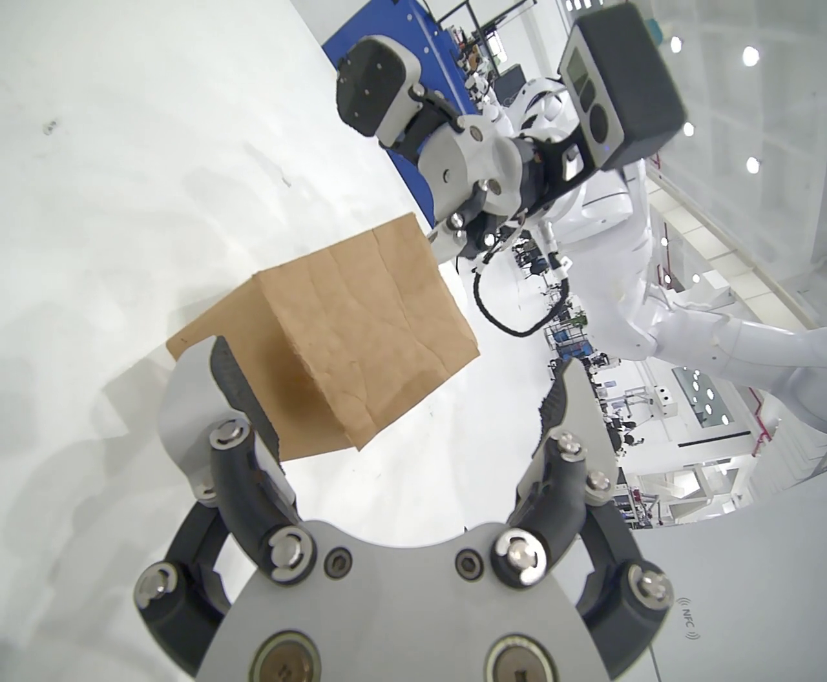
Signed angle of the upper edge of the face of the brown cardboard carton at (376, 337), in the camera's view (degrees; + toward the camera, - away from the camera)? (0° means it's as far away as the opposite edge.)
-12
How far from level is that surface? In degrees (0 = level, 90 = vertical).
32 degrees.
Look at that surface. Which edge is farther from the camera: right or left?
The right edge.
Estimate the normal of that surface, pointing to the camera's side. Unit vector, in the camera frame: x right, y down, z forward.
(0.48, -0.18, -0.86)
